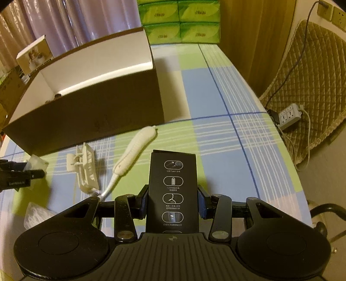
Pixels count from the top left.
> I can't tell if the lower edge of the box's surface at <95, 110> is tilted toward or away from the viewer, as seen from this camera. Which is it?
Away
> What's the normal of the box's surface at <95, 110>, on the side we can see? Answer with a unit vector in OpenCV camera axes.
x=0.20, y=0.81, z=-0.55
